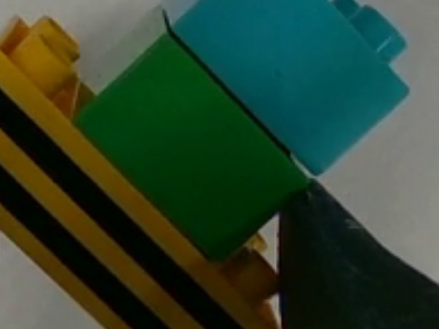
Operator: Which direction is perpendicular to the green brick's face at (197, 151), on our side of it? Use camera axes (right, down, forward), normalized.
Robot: x=0.08, y=0.32, z=-0.94
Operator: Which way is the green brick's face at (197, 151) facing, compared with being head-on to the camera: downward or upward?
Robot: down
